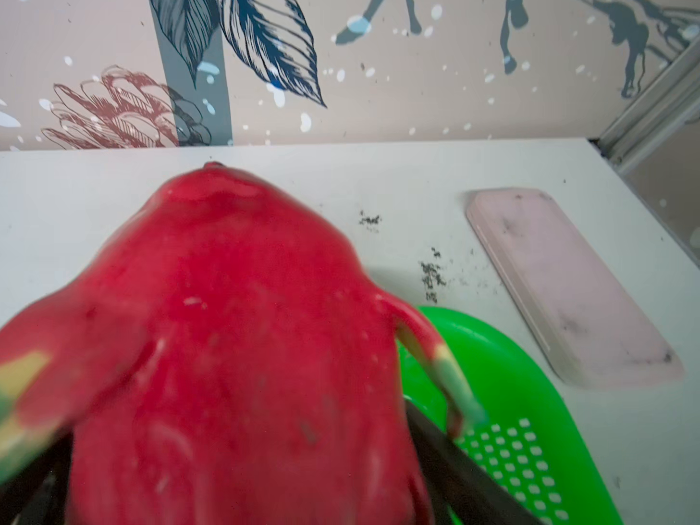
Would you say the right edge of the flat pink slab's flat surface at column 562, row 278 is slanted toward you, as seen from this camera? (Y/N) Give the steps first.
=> Normal (right, down, forward): (0.21, -0.52, -0.83)
Result: N
